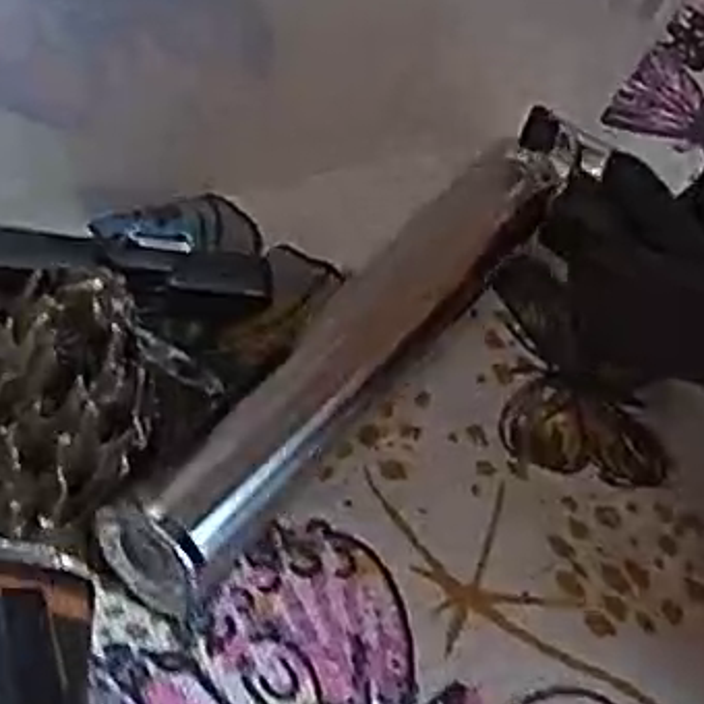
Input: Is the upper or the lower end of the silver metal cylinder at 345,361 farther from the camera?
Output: The upper end
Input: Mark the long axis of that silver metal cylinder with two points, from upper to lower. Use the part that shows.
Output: 553,127 and 126,586
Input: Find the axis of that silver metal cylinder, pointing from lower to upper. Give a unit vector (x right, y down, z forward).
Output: [0.54, -0.57, 0.62]
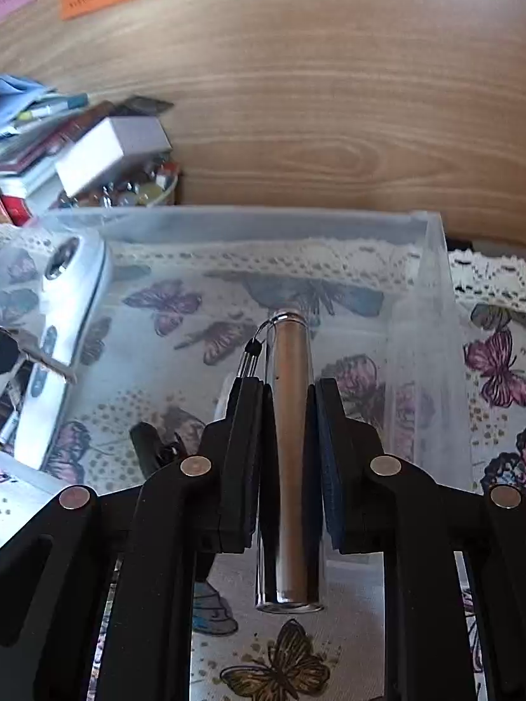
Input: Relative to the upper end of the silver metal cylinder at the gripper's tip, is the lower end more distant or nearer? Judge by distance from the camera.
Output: Nearer
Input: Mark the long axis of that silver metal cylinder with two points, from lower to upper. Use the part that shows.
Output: 296,613 and 287,312
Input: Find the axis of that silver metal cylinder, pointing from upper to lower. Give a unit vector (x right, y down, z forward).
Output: [-0.02, 0.75, -0.66]
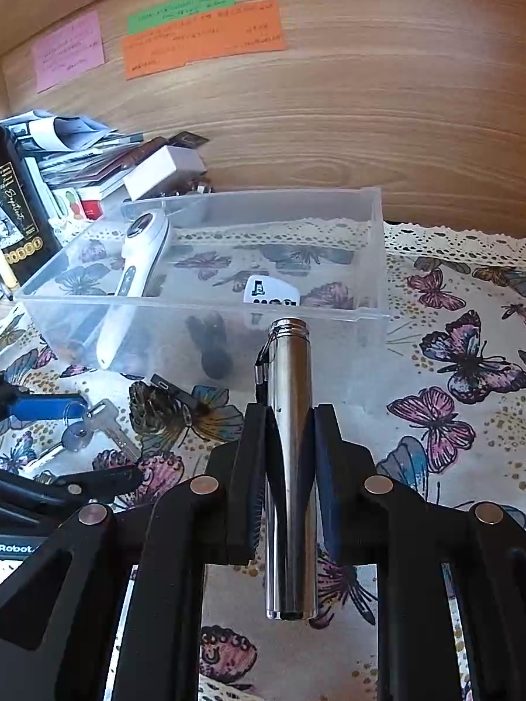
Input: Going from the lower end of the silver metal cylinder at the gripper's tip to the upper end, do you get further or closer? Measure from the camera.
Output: Further
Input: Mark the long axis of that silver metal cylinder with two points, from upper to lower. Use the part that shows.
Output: 287,318 and 292,619
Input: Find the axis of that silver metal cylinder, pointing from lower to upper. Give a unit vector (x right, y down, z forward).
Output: [0.02, -0.85, 0.52]
